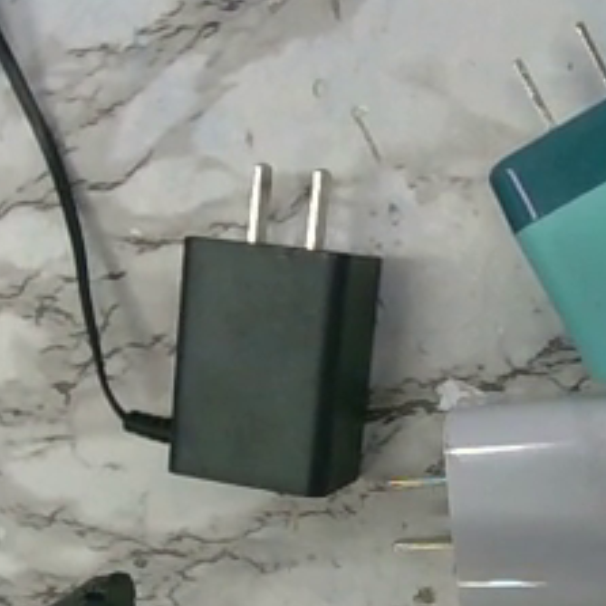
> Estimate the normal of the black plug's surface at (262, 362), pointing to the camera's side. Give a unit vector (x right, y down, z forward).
[-0.35, 0.01, -0.94]
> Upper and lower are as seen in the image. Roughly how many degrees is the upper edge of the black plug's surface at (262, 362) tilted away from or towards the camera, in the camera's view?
4° towards
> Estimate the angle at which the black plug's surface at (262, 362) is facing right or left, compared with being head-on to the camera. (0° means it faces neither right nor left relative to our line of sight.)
23° left
